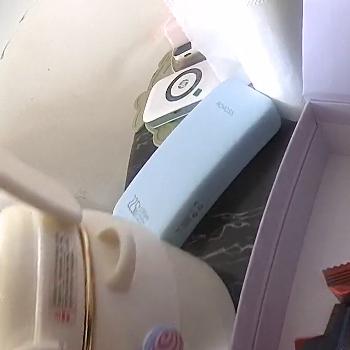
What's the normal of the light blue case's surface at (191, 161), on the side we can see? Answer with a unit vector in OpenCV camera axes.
x=-0.57, y=-0.45, z=-0.69
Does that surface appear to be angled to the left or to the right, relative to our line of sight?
Left
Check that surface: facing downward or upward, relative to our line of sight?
Up
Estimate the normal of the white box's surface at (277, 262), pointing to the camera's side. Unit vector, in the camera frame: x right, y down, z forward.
x=0.67, y=0.06, z=-0.74
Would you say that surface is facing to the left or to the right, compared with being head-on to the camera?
Right
